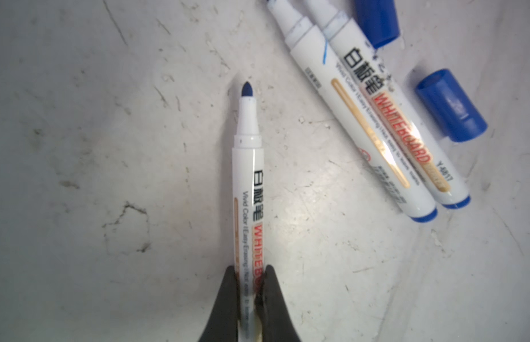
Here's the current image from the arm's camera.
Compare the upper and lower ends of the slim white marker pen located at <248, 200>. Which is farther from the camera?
Lower.
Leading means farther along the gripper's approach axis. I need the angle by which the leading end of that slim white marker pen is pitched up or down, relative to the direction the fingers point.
68° up.
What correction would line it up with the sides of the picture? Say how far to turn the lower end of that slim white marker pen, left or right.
0°.
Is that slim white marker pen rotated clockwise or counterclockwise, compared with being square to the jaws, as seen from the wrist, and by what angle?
0°.
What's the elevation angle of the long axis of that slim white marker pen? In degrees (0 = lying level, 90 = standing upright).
3°.
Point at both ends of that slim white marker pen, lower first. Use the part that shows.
<249, 341> and <247, 82>
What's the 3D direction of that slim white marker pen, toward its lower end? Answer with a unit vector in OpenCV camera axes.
(0.00, 1.00, 0.09)
